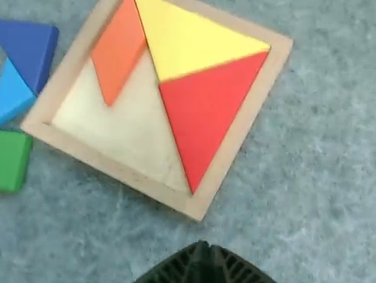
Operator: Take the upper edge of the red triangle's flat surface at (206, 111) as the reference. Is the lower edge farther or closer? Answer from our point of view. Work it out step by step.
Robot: Normal (right, down, forward): x=-0.16, y=-0.30, z=-0.94
Result: closer
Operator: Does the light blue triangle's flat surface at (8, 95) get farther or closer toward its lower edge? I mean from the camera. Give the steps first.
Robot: Normal (right, down, forward): x=-0.18, y=-0.30, z=-0.94
Result: closer
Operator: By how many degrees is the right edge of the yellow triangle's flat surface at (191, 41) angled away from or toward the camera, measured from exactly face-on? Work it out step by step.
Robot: Normal (right, down, forward): x=-0.17, y=-0.32, z=-0.93
Result: 10° toward the camera
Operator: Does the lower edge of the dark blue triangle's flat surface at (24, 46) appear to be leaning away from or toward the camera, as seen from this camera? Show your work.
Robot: Normal (right, down, forward): x=-0.17, y=-0.30, z=-0.94
Result: toward the camera
